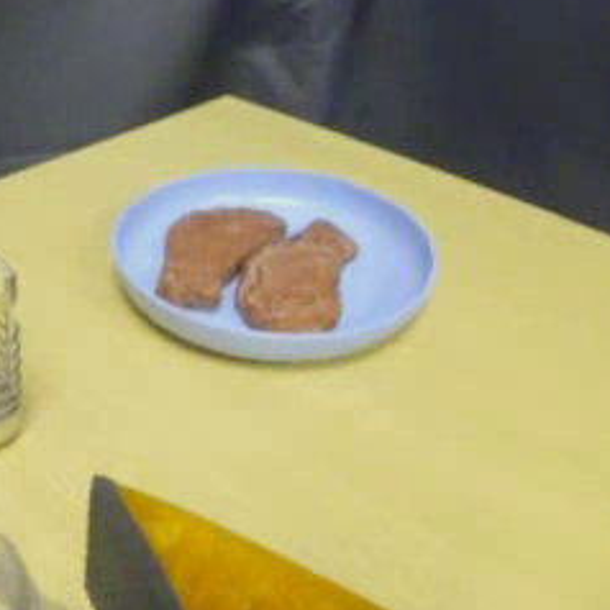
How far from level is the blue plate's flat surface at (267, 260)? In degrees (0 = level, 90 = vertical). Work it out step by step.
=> Normal (right, down, forward): x=0.21, y=-0.78, z=-0.59
Up: x=0.20, y=-0.78, z=-0.59
Result: 0°
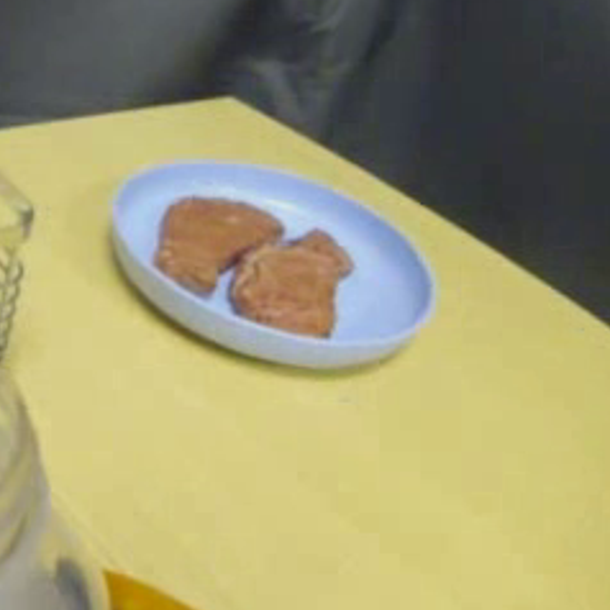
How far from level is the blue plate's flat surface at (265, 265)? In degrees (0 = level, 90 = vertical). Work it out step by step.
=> Normal (right, down, forward): x=0.42, y=-0.75, z=-0.51
Up: x=0.40, y=-0.76, z=-0.51
Result: 1°
